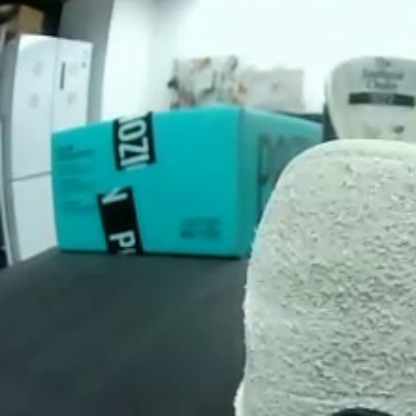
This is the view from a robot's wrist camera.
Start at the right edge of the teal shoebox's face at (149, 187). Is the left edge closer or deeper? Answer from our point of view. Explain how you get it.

Normal (right, down, forward): [-0.44, 0.16, -0.88]
Result: deeper

